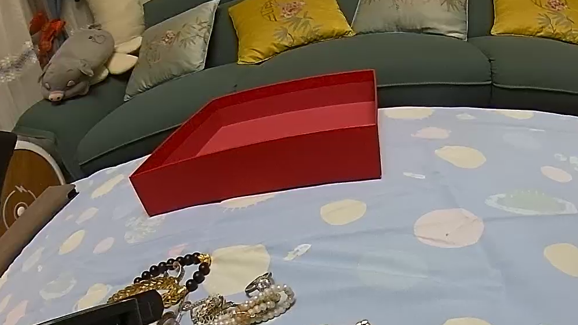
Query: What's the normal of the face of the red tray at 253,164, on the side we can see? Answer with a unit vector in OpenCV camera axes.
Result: [-0.17, 0.47, -0.87]
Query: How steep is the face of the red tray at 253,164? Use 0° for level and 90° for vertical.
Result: 89°
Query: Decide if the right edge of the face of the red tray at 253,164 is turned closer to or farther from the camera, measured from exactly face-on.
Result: closer to the camera
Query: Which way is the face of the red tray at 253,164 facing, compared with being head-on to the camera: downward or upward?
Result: downward
